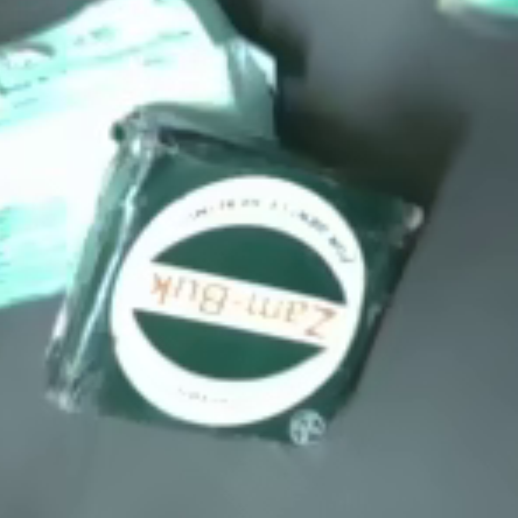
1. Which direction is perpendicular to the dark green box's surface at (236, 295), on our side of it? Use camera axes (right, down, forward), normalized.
x=0.31, y=0.27, z=-0.91
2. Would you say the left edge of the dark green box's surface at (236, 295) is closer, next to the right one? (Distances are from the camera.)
yes
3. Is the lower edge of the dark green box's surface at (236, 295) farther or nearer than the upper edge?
farther
